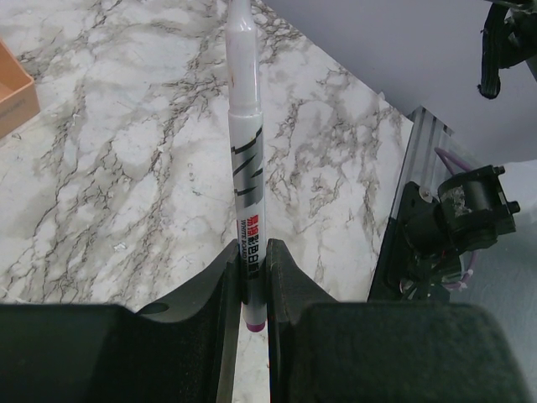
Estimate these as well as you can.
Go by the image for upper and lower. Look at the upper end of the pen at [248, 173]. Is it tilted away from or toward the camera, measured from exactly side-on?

toward

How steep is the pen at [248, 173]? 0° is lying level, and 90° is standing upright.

51°

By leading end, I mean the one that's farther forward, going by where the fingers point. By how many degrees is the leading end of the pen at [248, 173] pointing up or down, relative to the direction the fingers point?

up by 72°

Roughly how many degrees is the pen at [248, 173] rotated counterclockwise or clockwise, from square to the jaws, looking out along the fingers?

0°

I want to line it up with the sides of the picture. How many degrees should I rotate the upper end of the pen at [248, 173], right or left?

turn it right by 3°

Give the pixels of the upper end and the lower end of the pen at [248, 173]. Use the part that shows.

[240, 0] and [255, 331]

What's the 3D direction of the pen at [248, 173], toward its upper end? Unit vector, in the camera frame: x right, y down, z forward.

[-0.01, -0.85, -0.52]

